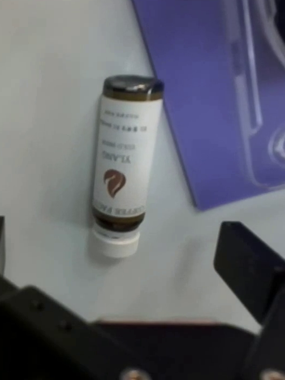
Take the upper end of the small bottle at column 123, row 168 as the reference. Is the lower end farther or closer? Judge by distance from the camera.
farther

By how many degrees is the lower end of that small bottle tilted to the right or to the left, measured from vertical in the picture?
5° to the left

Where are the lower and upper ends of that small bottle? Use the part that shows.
column 115, row 257 and column 132, row 75

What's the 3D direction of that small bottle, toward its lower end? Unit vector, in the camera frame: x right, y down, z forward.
[-0.10, 0.90, 0.43]

